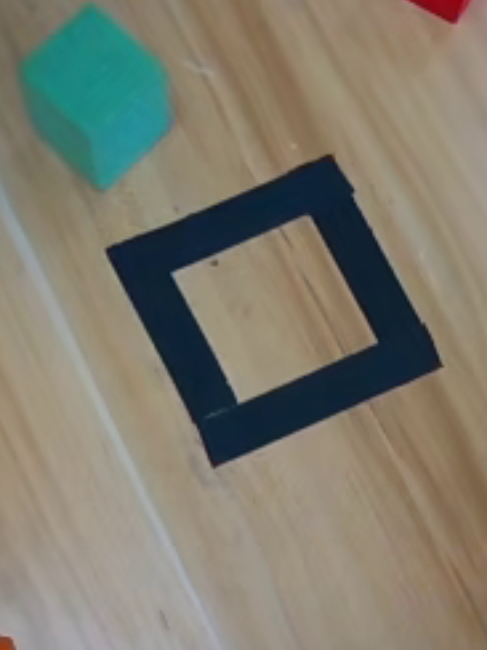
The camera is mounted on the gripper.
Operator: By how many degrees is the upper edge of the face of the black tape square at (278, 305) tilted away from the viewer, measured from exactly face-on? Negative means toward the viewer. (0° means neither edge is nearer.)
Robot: 25
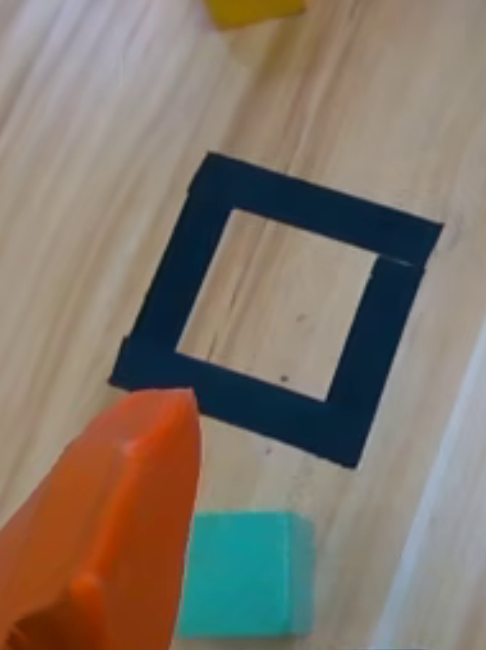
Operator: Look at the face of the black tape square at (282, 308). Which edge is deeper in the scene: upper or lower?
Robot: Upper.
